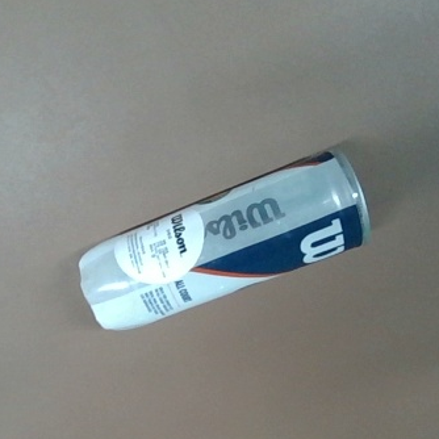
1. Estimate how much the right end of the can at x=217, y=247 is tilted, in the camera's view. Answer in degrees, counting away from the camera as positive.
-2
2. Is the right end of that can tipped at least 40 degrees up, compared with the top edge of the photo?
no
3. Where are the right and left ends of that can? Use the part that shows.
x=362, y=190 and x=85, y=299
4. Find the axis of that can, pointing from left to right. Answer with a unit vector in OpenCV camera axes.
(0.93, -0.36, 0.00)
